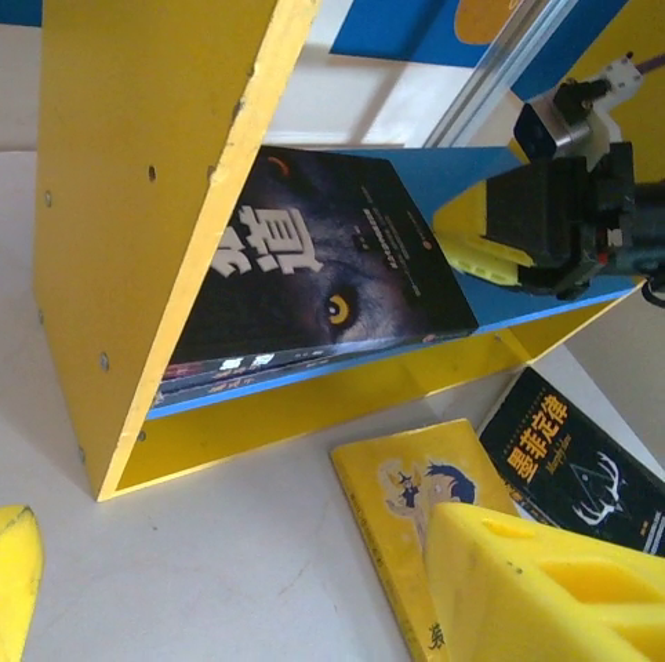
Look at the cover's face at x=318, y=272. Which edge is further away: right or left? Right.
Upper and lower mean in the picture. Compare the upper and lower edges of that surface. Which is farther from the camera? Upper.
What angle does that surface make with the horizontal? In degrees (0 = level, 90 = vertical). 6°.
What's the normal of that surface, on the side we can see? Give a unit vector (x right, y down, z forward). (0.50, -0.47, -0.73)
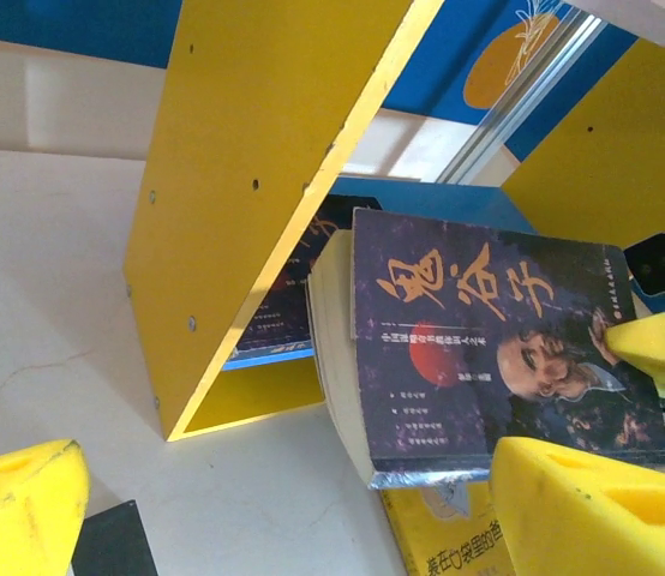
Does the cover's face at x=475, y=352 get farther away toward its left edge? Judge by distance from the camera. No.
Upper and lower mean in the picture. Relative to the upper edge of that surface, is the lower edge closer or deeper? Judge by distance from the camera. Closer.
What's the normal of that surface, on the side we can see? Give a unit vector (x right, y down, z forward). (0.37, -0.32, -0.87)
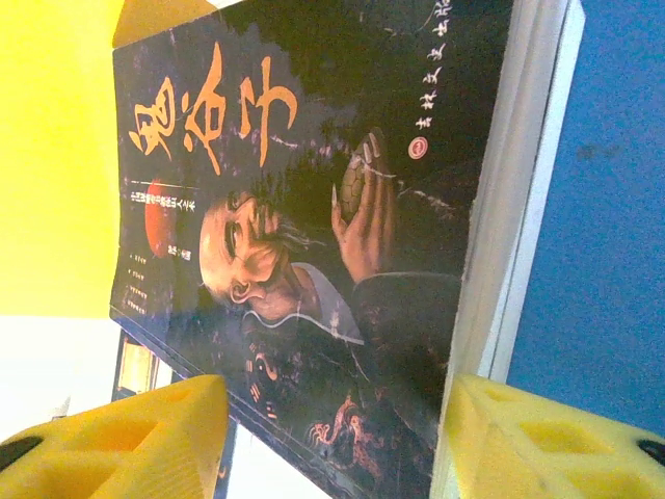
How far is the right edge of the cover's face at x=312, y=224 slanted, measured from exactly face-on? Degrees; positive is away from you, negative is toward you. -47
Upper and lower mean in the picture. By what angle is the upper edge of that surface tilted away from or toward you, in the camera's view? 4° away.
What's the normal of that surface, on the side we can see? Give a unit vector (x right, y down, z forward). (-0.70, 0.00, -0.72)
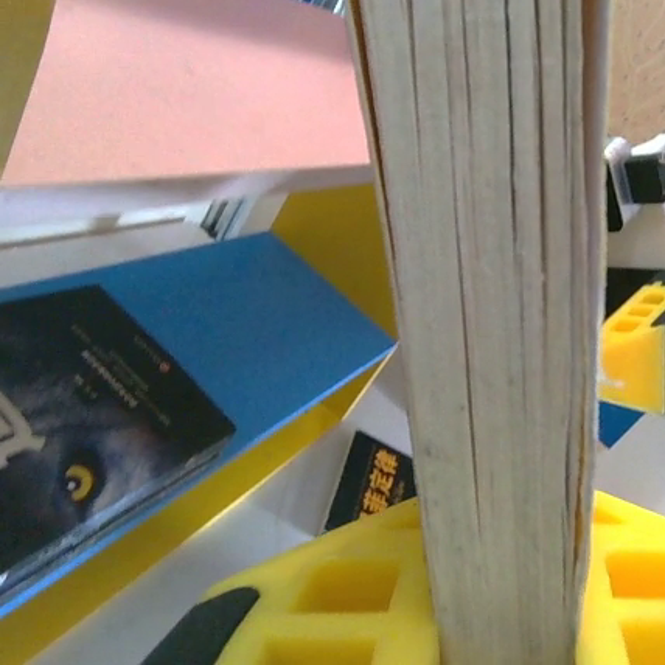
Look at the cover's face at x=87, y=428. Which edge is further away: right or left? Right.
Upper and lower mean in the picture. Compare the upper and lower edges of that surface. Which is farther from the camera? Upper.
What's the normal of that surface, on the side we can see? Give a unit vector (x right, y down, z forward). (0.51, -0.63, -0.58)
